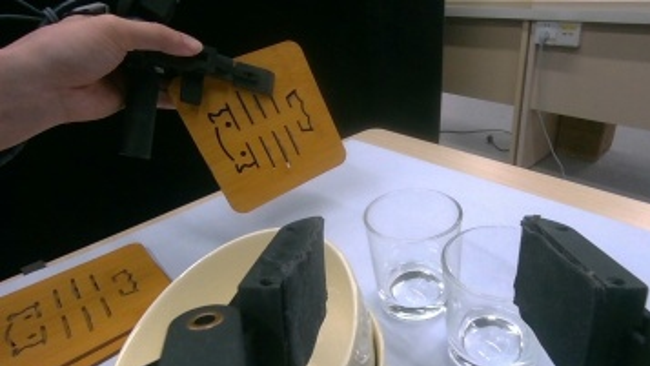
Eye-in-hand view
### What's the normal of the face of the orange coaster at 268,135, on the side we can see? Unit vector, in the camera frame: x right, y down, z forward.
[0.39, 0.02, -0.92]

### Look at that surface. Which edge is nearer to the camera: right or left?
left

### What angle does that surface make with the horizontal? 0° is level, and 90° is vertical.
70°

